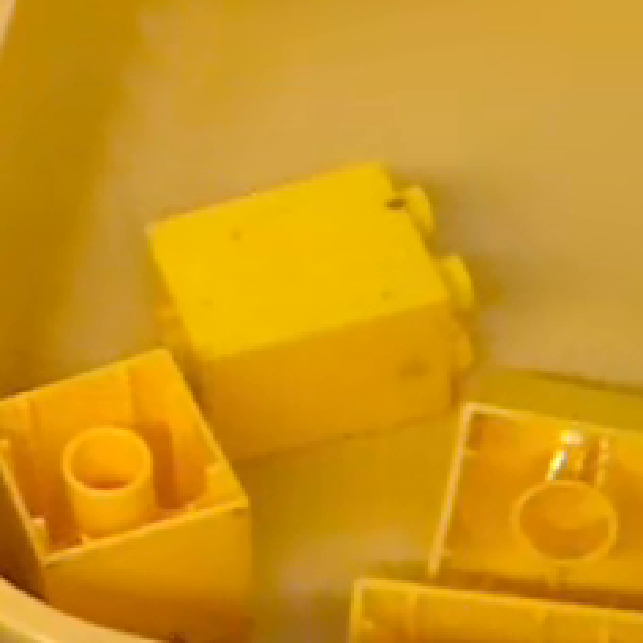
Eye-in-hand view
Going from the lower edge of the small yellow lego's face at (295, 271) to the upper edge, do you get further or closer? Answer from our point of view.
further
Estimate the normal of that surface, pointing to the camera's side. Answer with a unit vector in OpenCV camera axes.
[-0.01, -0.60, -0.80]
